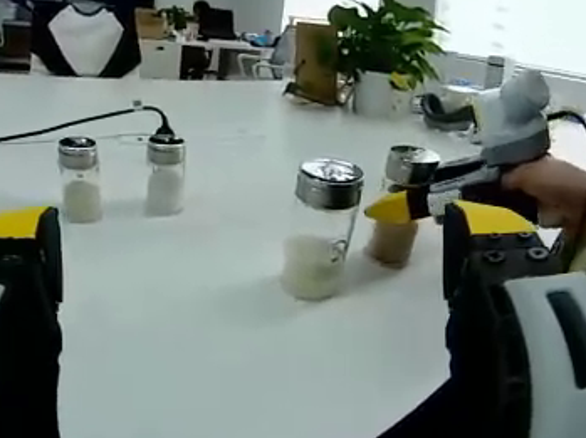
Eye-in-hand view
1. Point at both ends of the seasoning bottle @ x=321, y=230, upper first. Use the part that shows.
x=338, y=159 and x=301, y=299
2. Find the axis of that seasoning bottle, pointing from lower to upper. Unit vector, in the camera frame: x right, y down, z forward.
(0.17, -0.86, -0.48)
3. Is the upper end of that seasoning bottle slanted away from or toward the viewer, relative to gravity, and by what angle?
3 deg away from the viewer
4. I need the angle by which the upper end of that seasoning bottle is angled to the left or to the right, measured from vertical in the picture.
15 deg to the right
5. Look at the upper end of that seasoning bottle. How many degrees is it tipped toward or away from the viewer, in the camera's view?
31 deg toward the viewer
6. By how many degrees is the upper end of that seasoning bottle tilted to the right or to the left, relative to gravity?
2 deg to the right
